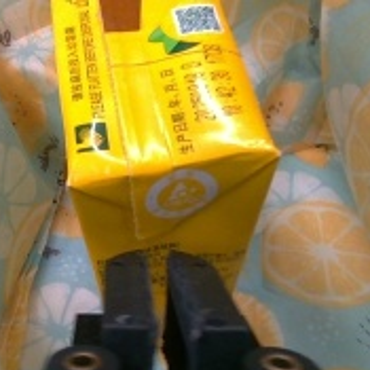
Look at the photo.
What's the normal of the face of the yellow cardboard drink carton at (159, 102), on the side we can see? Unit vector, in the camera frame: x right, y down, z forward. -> (0.03, -0.56, -0.83)
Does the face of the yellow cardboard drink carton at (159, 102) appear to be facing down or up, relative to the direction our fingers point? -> Up
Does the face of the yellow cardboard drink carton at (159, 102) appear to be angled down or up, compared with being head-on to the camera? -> Up
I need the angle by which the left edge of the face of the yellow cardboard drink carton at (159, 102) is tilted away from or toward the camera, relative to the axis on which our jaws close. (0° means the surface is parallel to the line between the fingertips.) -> 7° away from the camera
